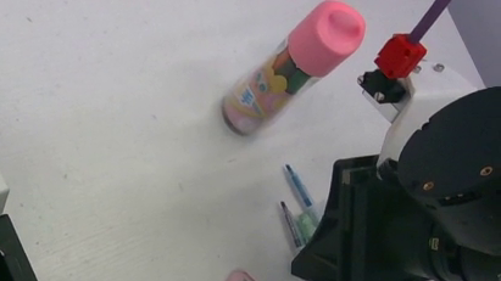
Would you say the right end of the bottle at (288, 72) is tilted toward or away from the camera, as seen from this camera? toward
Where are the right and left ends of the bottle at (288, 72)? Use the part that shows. (359, 13) and (227, 124)
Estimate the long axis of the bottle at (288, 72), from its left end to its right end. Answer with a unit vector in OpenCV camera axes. [0.59, -0.42, -0.70]
